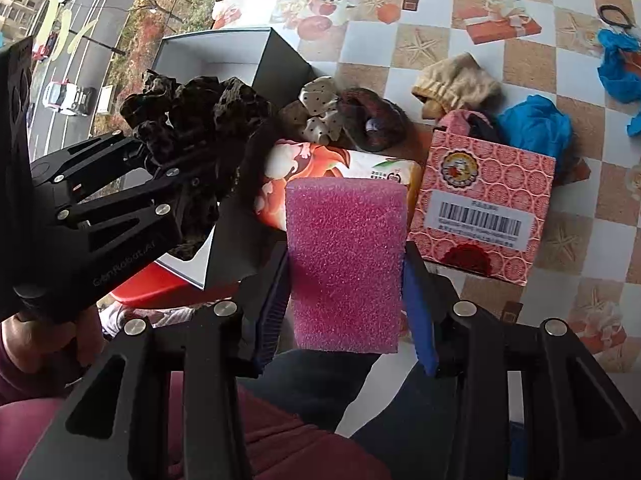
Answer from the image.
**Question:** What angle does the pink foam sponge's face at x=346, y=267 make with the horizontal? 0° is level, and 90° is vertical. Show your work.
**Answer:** Normal (right, down, forward): x=-0.15, y=0.29, z=-0.95
Up: x=-0.41, y=0.10, z=-0.91
Result: 18°

